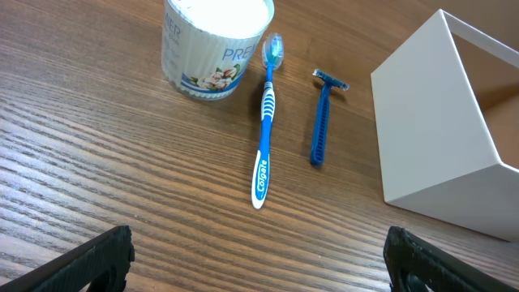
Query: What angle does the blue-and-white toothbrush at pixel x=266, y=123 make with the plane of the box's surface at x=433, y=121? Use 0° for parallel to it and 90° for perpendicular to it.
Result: 4°
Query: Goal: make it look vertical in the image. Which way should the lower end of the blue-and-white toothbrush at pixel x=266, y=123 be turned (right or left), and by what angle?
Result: turn it right by 5°
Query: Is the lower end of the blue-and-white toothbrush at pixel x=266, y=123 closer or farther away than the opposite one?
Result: closer
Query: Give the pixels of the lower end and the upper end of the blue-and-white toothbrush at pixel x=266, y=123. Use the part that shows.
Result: x=258, y=209 and x=274, y=33
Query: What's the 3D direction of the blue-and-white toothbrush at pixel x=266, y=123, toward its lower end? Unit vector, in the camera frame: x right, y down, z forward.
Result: x=-0.09, y=0.87, z=-0.49
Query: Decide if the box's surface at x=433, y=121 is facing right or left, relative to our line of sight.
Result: left
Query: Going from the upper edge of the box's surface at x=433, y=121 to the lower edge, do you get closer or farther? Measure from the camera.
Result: closer
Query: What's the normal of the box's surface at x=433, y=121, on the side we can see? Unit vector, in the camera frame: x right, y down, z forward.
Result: x=-0.93, y=-0.30, z=-0.23
